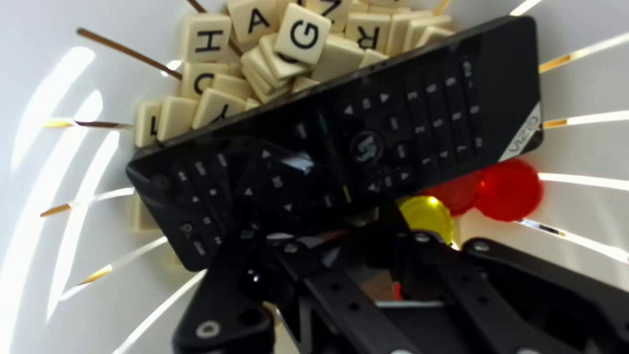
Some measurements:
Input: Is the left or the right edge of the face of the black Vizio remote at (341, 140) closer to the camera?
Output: the left edge
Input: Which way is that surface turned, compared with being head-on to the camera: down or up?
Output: down
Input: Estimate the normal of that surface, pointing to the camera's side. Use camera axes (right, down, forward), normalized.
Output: [0.10, 0.30, -0.95]
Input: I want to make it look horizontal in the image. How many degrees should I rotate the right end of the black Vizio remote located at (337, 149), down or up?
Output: turn it down by 19 deg
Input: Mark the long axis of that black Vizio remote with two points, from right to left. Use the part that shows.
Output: (550, 76) and (144, 216)
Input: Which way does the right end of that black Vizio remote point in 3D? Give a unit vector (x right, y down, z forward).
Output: [0.95, -0.33, 0.00]
